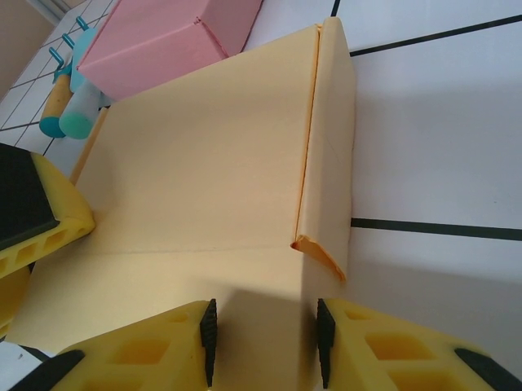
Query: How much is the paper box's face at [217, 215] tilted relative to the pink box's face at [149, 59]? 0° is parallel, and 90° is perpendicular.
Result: 84°.
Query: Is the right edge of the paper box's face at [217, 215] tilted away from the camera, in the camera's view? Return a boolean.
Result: False
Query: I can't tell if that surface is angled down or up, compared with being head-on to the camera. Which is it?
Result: Up.
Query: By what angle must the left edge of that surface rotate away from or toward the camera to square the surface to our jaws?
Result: Turn it toward the camera by 28°.
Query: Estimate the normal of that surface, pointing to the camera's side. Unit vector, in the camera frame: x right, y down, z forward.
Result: [-0.50, -0.43, -0.75]
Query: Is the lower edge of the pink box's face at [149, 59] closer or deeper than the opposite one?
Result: Deeper.
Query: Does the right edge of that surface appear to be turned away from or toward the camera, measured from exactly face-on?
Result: Toward the camera.
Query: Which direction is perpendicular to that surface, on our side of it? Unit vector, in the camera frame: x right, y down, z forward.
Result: [-0.31, 0.85, -0.43]
